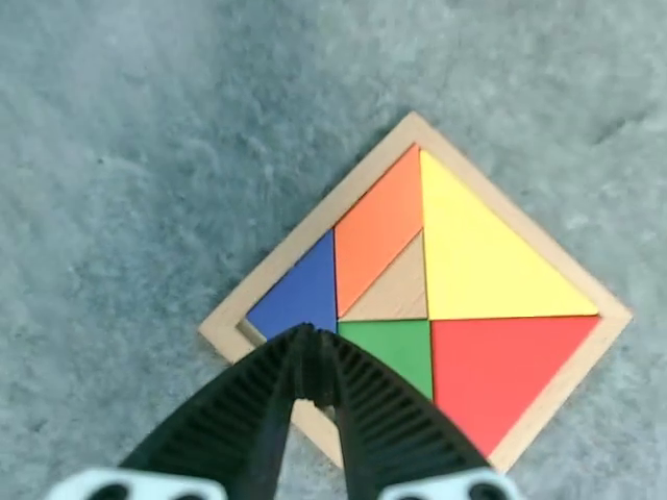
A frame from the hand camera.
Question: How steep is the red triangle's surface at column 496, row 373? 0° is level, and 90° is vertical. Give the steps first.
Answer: Normal (right, down, forward): [0.06, -0.14, -0.99]
Up: [0.05, -0.16, -0.99]
Result: 1 degree

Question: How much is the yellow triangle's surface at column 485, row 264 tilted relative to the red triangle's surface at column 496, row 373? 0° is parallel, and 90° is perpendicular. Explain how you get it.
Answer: Normal (right, down, forward): [0.06, -0.18, -0.98]
Other normal: [0.06, -0.14, -0.99]
Result: 2 degrees

